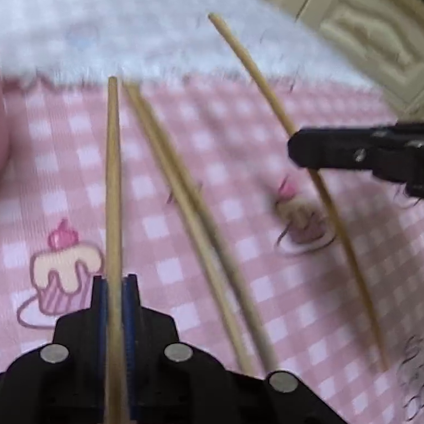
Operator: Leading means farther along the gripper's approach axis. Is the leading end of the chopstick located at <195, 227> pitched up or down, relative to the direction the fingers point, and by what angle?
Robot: up by 50 degrees
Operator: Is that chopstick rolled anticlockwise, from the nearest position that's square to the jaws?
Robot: yes
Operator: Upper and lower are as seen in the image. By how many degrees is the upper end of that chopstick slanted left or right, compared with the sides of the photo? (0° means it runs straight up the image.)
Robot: left by 21 degrees
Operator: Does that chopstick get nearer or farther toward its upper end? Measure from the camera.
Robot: farther
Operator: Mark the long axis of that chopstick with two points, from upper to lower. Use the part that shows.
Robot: <131, 80> and <248, 377>
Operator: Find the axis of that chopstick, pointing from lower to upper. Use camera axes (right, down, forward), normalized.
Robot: x=-0.38, y=-0.89, z=0.26
